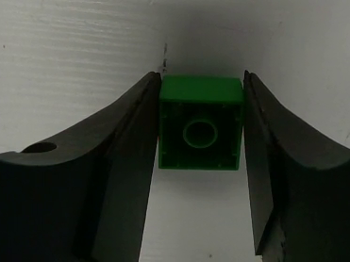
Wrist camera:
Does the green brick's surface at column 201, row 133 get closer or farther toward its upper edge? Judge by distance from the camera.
Closer

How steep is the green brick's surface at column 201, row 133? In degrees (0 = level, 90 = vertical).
8°

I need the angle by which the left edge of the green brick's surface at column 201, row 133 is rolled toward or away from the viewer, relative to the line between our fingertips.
Toward by 6°

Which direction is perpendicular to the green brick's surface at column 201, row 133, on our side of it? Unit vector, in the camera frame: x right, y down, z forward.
[0.00, 0.45, -0.89]

